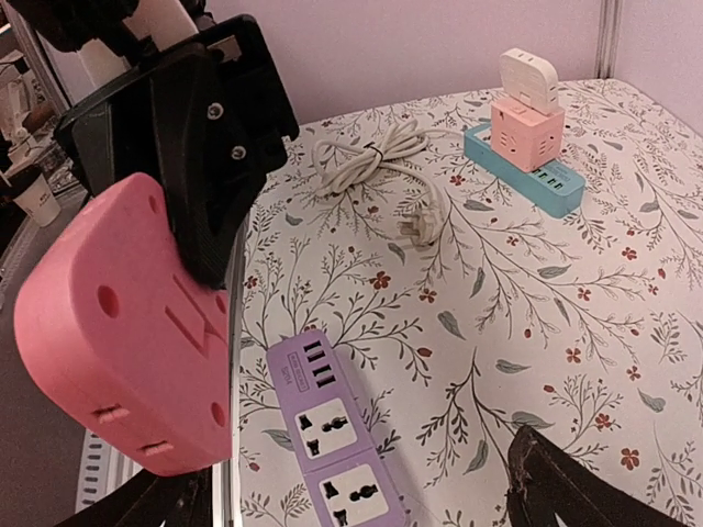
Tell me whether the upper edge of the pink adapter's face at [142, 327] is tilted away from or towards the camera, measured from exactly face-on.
Away
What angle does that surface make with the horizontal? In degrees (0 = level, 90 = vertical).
86 degrees
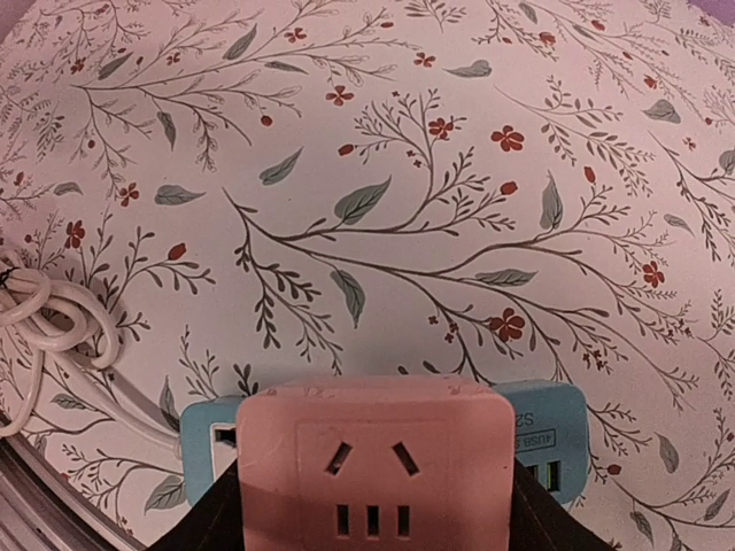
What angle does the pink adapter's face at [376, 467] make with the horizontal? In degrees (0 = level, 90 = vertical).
2 degrees
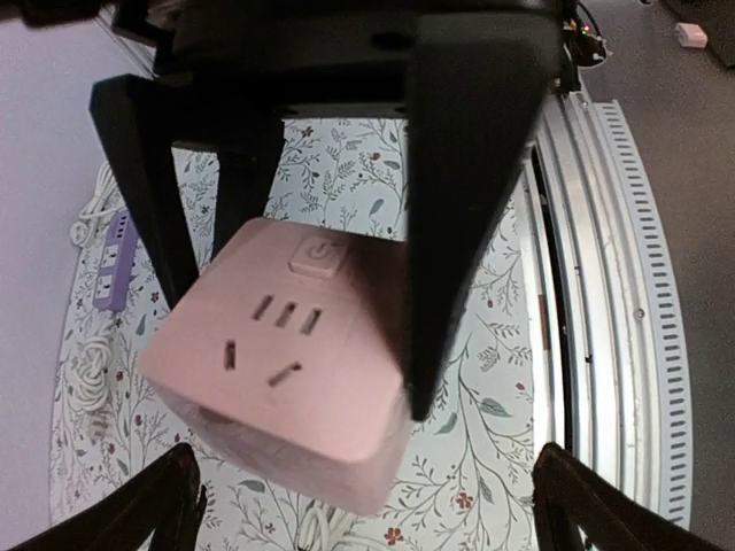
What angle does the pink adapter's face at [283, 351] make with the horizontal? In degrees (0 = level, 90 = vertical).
21 degrees
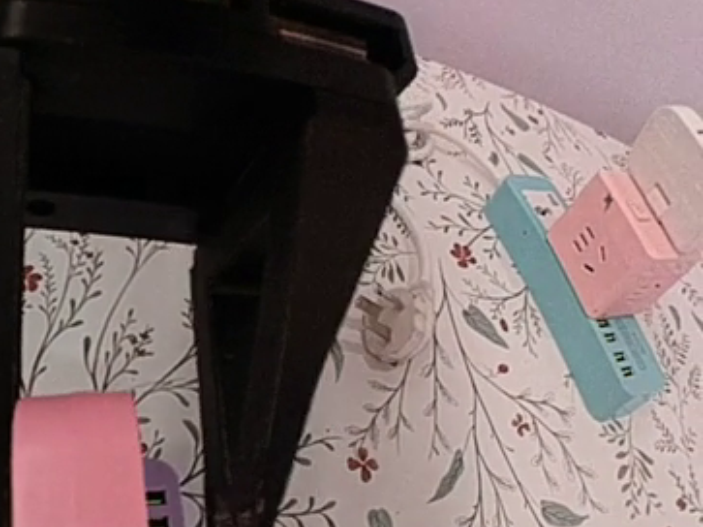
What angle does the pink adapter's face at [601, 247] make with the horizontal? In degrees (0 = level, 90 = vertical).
87 degrees
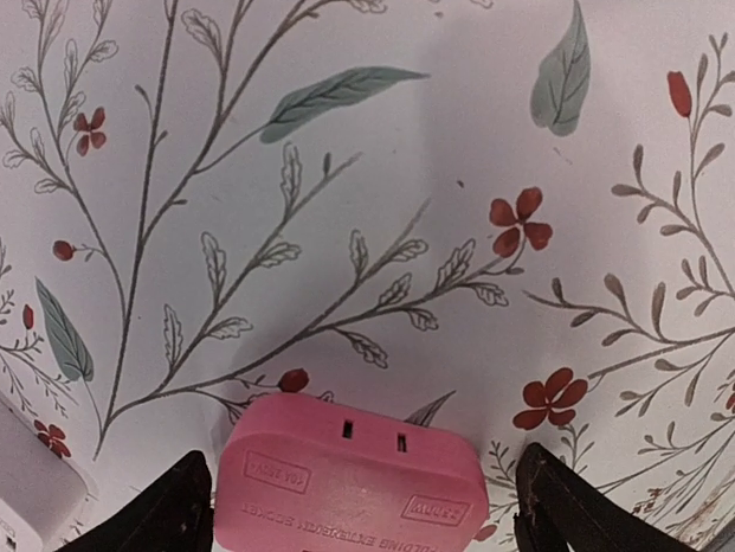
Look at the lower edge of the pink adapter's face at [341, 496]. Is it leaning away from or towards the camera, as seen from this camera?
Away
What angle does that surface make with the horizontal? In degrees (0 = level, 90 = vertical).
6 degrees
